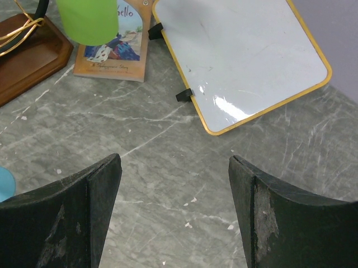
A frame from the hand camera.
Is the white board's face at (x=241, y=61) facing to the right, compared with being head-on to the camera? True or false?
false
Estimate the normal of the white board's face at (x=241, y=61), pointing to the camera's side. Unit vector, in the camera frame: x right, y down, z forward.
(-0.41, -0.02, -0.91)
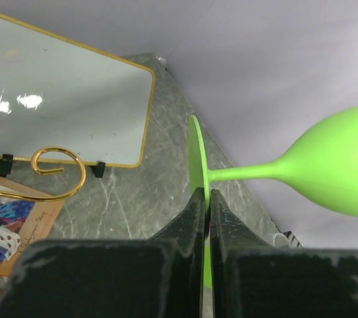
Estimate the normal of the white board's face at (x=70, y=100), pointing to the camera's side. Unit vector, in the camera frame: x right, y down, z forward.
(0.59, 0.18, -0.79)
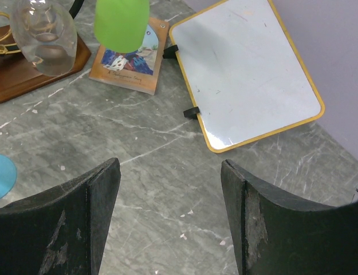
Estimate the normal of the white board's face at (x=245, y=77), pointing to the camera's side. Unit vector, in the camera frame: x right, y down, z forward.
(-0.30, -0.16, -0.94)
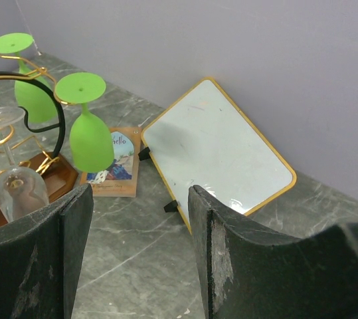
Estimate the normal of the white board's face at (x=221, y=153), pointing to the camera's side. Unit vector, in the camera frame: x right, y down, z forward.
(-0.46, -0.28, -0.84)
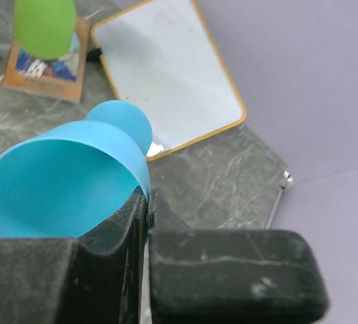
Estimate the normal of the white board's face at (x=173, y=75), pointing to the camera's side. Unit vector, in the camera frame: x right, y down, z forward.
(-0.05, -0.07, -1.00)
